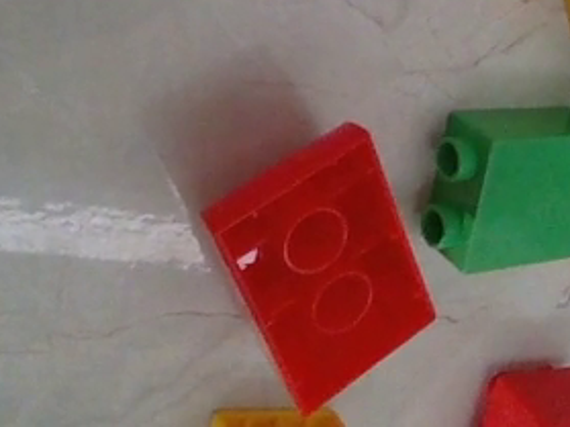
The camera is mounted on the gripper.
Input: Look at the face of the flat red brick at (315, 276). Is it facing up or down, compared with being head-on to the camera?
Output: Down.
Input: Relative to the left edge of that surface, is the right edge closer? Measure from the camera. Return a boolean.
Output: False
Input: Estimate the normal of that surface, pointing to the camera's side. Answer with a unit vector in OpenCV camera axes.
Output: x=0.45, y=0.44, z=-0.78
